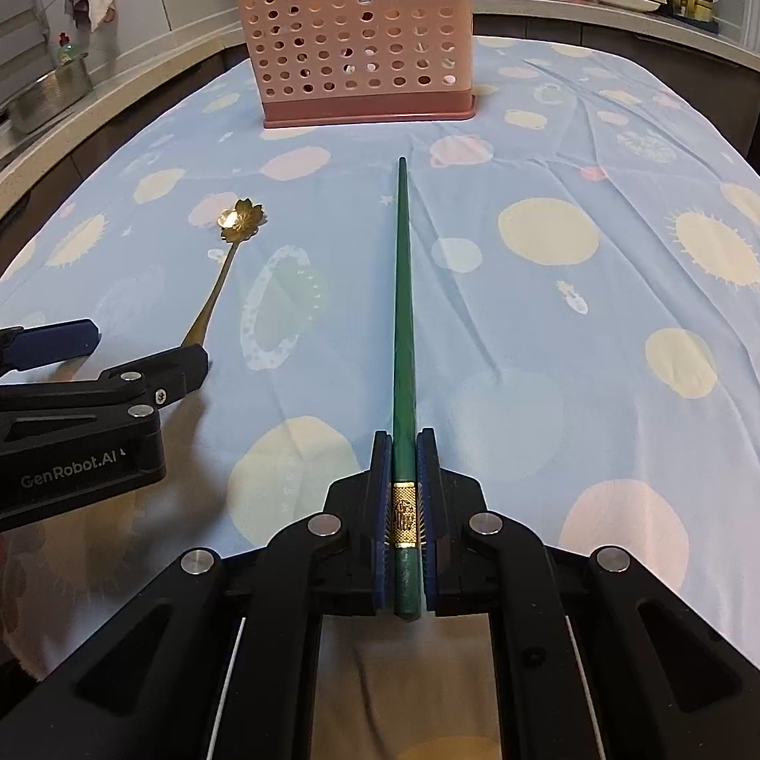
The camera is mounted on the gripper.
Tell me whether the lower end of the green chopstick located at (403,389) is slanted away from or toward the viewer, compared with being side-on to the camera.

Toward.

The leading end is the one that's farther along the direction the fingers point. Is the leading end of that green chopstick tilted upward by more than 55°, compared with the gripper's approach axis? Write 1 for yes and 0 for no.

0

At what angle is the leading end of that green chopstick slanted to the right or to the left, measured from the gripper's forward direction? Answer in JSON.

{"direction": "left", "degrees": 1}

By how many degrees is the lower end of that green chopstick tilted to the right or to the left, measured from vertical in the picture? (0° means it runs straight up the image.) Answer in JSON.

{"direction": "none", "degrees": 0}

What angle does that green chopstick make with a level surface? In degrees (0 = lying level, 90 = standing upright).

6°.

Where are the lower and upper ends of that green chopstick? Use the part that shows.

(406,619) and (402,157)

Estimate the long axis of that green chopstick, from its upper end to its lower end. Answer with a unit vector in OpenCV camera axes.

[-0.03, 0.78, -0.62]

